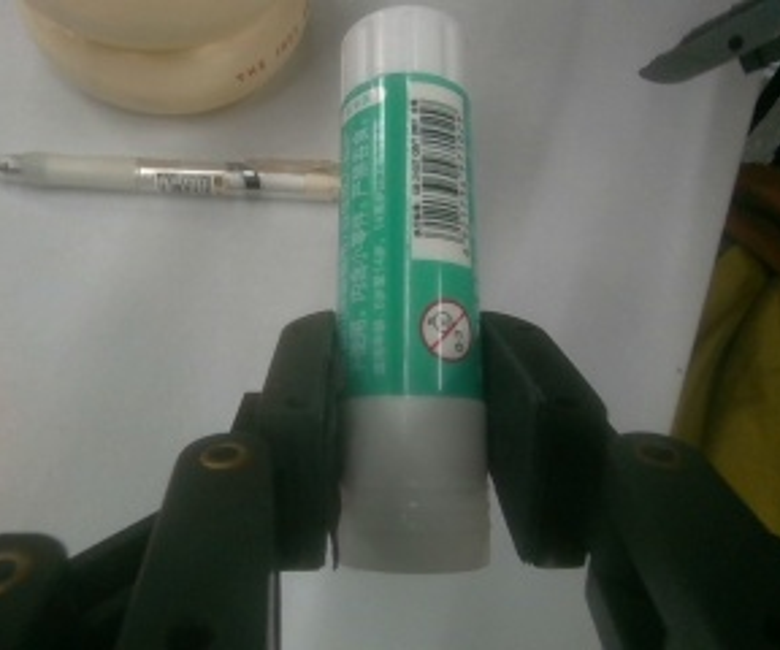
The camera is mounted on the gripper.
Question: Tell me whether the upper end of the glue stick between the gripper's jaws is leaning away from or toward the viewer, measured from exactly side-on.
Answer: away

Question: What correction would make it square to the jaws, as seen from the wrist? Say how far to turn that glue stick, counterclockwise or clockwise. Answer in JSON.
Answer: {"turn": "none", "degrees": 0}

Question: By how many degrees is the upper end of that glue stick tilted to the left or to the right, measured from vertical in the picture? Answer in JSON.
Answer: {"direction": "left", "degrees": 1}

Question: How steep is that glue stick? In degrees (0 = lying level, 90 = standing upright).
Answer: 4°

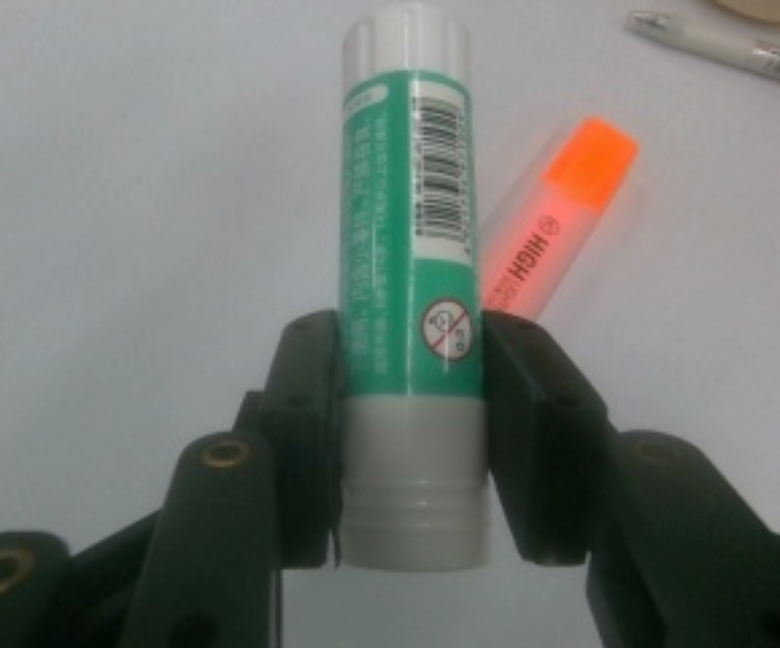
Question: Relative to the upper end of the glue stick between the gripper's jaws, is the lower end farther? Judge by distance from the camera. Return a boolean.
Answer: false

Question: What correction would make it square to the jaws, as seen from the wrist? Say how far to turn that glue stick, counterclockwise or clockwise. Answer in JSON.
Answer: {"turn": "CW", "degrees": 1}

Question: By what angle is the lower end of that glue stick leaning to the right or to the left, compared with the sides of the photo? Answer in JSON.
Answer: {"direction": "right", "degrees": 1}

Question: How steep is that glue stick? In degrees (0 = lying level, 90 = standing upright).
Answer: 17°

